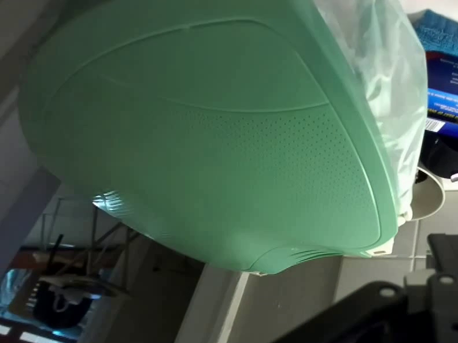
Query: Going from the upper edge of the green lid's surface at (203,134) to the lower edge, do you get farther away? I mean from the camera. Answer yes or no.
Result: Yes
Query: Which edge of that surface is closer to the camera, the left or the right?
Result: The right edge
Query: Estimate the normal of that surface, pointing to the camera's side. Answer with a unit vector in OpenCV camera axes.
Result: (-0.50, 0.65, -0.57)
